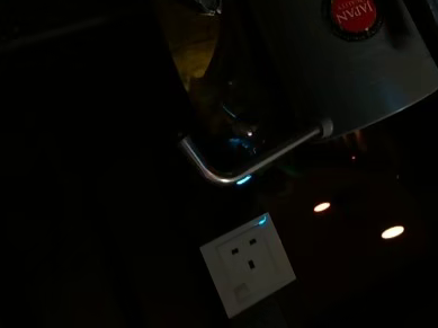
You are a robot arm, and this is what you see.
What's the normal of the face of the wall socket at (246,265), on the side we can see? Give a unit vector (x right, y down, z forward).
(0.11, 0.05, -0.99)
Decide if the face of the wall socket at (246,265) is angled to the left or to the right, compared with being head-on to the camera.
Right.
